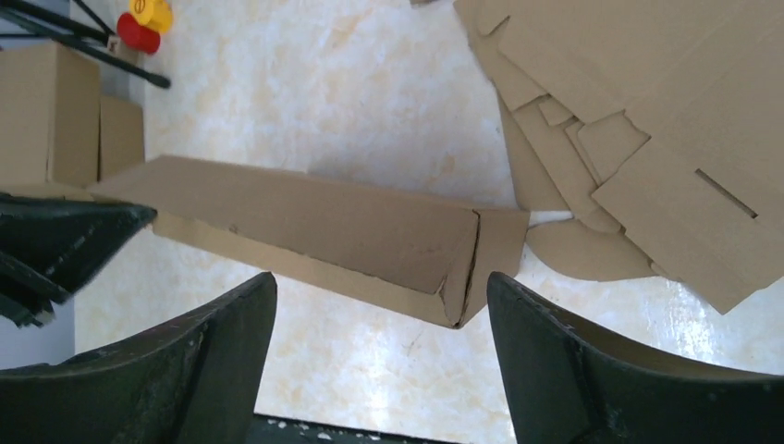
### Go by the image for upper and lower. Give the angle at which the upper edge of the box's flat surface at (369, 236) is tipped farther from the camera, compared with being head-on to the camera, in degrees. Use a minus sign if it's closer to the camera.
46

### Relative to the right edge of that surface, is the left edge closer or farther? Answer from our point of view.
farther

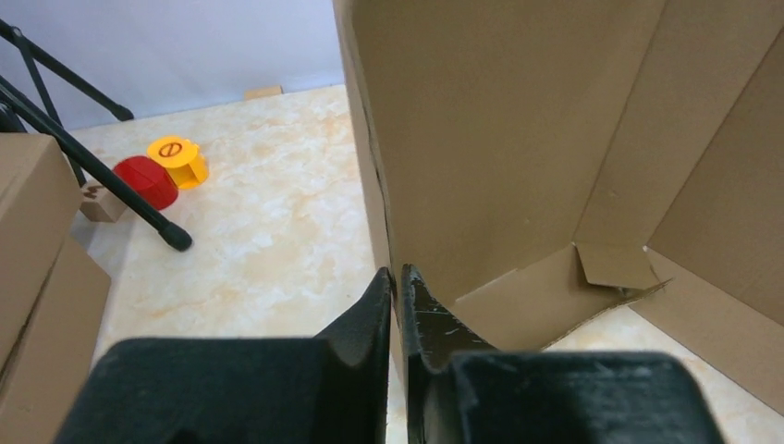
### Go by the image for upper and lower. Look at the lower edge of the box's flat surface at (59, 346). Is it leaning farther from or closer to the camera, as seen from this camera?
closer

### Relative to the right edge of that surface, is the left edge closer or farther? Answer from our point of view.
closer

